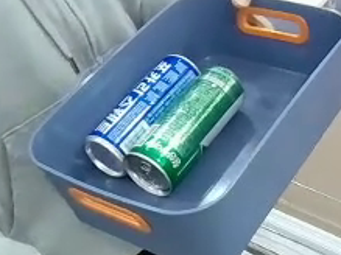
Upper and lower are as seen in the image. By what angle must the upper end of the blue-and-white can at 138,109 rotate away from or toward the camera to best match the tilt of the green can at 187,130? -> Turn it toward the camera by 3 deg.
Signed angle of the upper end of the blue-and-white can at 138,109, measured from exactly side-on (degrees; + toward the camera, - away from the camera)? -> -33
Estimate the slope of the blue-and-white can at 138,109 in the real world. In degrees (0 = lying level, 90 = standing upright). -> 3 deg.
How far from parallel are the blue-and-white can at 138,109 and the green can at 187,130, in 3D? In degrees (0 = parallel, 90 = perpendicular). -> 4 deg.
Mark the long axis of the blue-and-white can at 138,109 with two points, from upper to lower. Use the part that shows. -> 185,57 and 92,163
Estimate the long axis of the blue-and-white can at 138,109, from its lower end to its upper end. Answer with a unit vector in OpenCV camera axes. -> x=0.53, y=-0.66, z=0.54
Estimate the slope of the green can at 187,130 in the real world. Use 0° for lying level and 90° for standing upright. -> 2 deg.
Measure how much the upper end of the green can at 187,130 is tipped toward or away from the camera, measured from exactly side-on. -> Away from the camera by 31 deg.
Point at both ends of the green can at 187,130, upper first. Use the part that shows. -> 236,75 and 138,186
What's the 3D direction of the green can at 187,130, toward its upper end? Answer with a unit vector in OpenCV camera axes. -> x=0.57, y=-0.65, z=0.50
